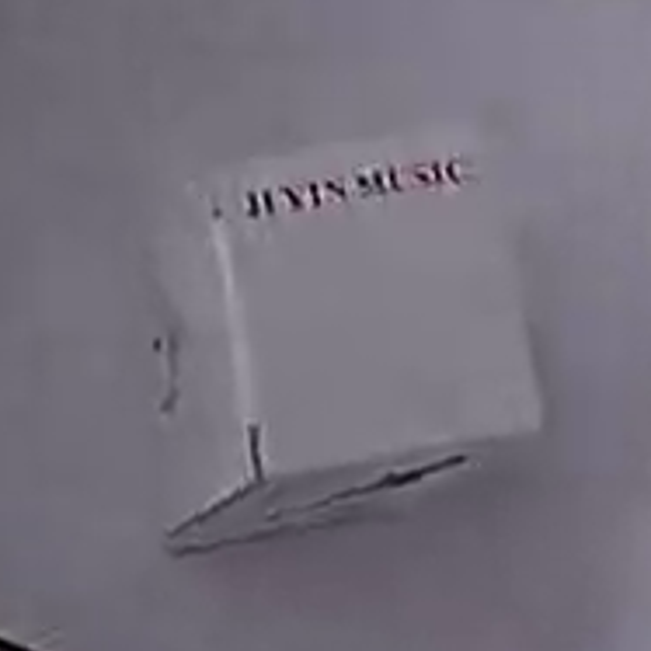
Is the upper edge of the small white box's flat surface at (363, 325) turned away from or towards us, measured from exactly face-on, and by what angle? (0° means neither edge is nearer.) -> 17 degrees away from us
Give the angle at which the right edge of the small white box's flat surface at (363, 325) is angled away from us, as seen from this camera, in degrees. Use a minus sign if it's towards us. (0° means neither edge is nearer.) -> 23
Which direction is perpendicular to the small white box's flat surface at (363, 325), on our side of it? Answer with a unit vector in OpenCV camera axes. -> x=0.36, y=-0.26, z=-0.90
